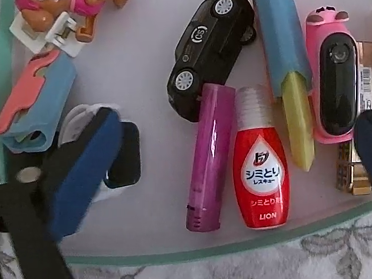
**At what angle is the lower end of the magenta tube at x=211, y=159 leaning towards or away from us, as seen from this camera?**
Away by 7 degrees.

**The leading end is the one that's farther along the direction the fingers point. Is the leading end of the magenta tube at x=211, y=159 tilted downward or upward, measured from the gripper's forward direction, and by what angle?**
Up by 56 degrees.

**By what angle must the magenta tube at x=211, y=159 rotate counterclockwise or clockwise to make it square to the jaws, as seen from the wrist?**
Turn it CCW by 11 degrees.

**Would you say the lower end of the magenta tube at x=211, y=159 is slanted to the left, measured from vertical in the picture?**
Yes.

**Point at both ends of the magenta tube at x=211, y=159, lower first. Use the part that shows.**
x=198, y=233 and x=225, y=85

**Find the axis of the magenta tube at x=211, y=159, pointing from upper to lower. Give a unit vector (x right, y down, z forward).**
(-0.19, 0.98, 0.06)

